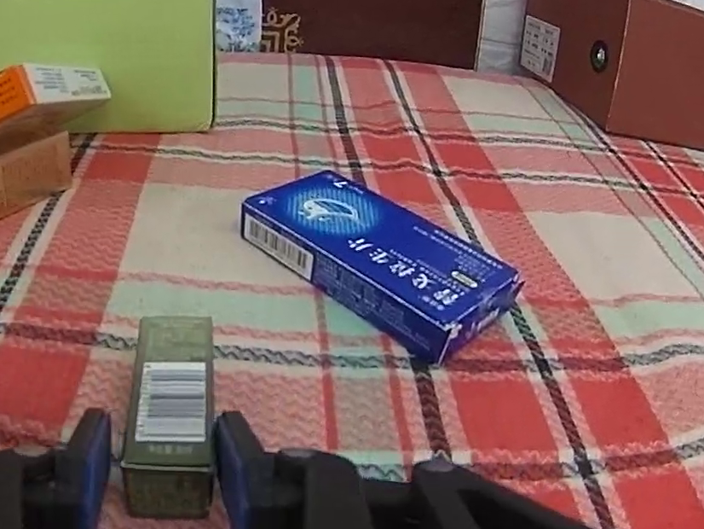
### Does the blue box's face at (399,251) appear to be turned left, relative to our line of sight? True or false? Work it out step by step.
Normal (right, down, forward): [0.13, -0.83, -0.55]
Result: False

